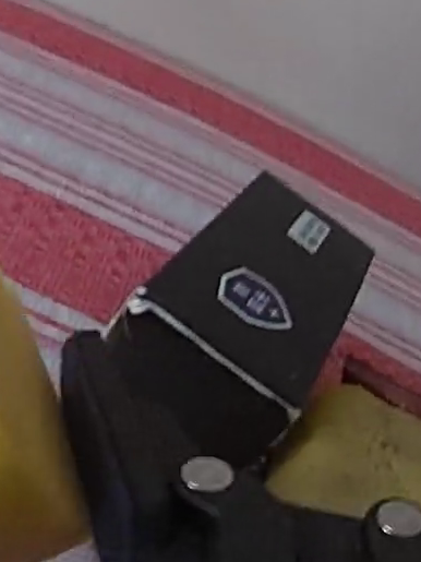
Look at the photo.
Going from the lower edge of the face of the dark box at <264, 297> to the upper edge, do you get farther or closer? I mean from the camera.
Farther
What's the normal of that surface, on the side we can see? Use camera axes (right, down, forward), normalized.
(0.47, -0.67, -0.58)
